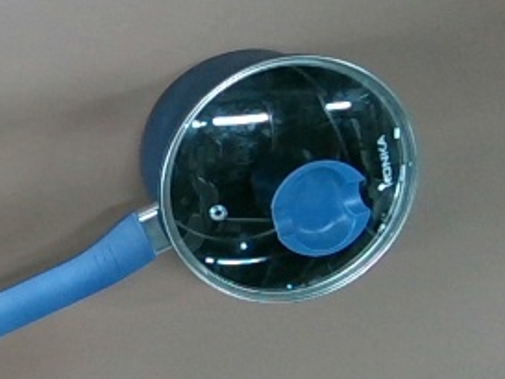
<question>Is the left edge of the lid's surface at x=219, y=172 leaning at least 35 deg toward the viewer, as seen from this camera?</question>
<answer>no</answer>
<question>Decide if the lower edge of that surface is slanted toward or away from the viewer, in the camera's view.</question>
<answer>away from the viewer</answer>
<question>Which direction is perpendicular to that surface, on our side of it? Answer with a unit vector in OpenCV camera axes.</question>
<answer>[0.38, 0.29, -0.88]</answer>
